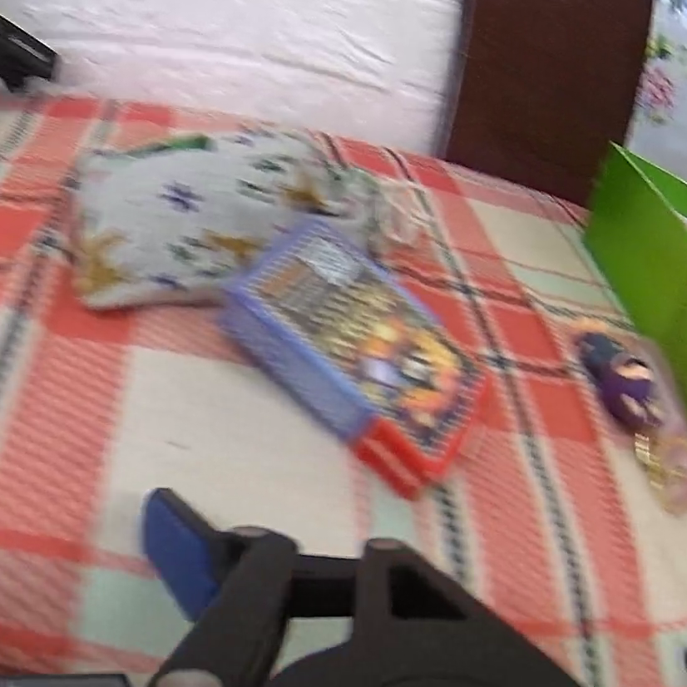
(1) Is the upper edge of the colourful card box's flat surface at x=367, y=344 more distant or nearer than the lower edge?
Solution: More distant.
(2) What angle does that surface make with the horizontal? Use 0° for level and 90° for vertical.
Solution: 13 degrees.
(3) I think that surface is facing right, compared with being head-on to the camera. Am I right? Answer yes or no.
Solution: Yes.
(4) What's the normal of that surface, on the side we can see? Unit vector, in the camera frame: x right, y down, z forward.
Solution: x=0.42, y=-0.59, z=-0.70
